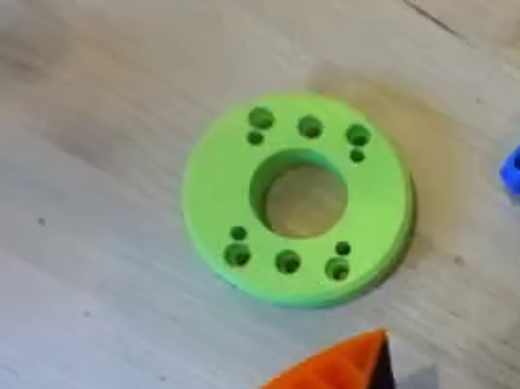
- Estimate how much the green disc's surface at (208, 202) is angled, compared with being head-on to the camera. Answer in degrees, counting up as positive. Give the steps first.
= Normal (right, down, forward): [-0.21, -0.30, -0.93]
Result: 18
